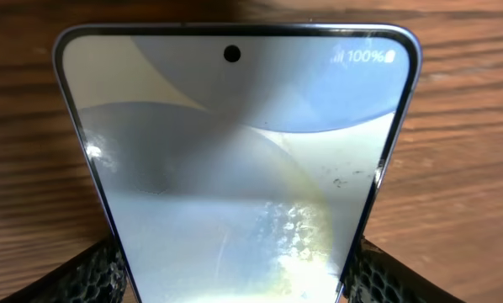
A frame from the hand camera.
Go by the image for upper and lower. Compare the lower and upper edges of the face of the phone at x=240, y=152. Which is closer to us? Upper.
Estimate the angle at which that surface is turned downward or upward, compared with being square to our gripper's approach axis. Down by 6°.
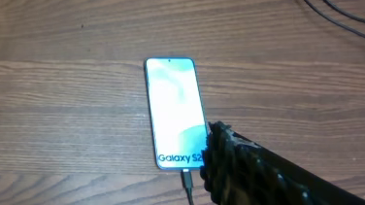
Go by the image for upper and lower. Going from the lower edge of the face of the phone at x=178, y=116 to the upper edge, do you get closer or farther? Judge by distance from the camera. Farther.
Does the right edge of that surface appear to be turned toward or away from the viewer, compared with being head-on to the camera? Away.
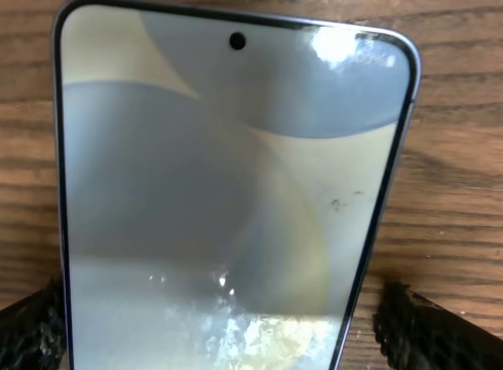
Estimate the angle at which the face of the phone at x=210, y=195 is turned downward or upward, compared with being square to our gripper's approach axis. Up by 7°.
